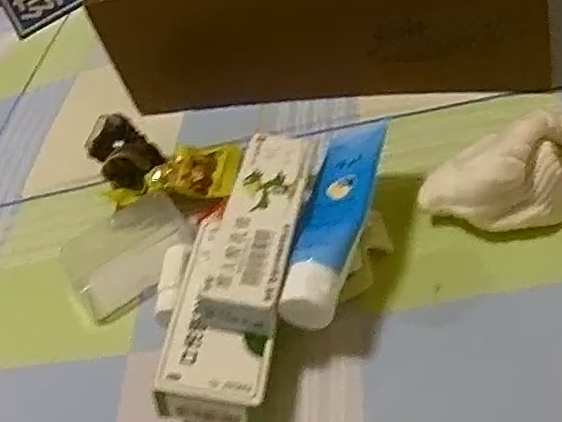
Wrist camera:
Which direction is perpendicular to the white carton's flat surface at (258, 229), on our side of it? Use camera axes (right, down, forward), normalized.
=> [-0.02, -0.68, -0.73]
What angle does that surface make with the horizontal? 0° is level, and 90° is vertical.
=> 17 degrees.
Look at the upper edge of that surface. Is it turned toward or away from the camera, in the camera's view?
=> Away.
